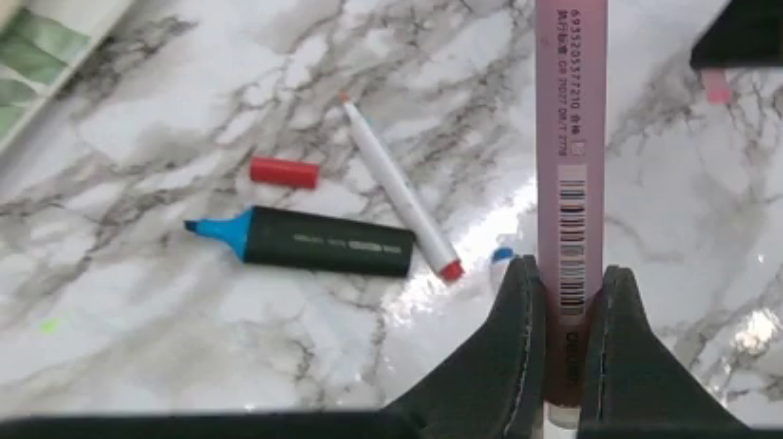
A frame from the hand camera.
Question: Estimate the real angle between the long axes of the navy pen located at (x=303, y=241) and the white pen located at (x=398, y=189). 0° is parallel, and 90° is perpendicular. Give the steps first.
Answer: Ends: left (x=185, y=224); right (x=411, y=256)
Axis, right to left (right, down, forward): [-0.99, -0.16, -0.05]
Other ends: upper (x=339, y=96); lower (x=456, y=280)
Other axis, lower to upper: [-0.50, -0.82, 0.26]
Result: 52 deg.

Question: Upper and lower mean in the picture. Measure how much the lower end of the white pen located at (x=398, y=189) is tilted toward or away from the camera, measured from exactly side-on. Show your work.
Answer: Ends: lower (x=456, y=280); upper (x=339, y=96)
Axis, upper to lower (right, down, forward): [0.50, 0.82, -0.26]
Result: Toward the camera by 17 deg.

